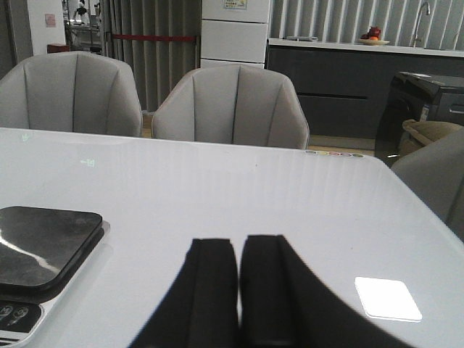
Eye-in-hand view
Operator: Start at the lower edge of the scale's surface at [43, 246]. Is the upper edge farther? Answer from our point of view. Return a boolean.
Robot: True
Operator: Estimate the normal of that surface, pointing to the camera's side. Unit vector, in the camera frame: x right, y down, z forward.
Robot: [0.06, -0.92, -0.39]
